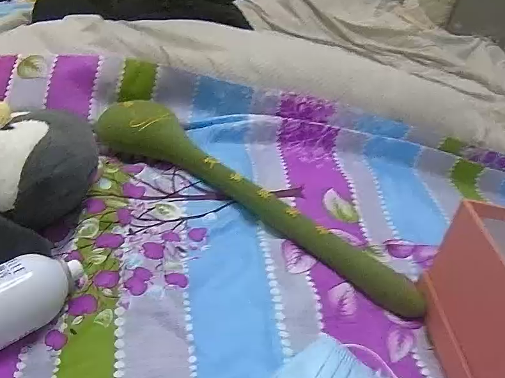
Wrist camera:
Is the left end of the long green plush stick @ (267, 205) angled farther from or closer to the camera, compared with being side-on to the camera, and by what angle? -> farther from the camera by 30°
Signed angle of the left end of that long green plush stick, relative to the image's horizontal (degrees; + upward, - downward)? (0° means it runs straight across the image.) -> 34
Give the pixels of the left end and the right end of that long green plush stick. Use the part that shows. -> (106, 106) and (422, 316)
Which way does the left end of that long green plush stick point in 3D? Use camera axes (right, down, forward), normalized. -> x=-0.74, y=-0.49, z=0.47
